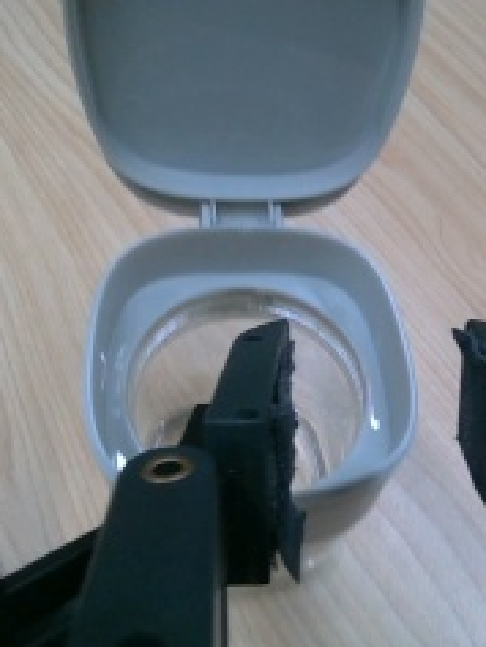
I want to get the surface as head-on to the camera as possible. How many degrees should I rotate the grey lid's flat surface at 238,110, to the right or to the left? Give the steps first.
Normal (right, down, forward): (0.03, 0.63, -0.77)
Result: turn it left by 1°

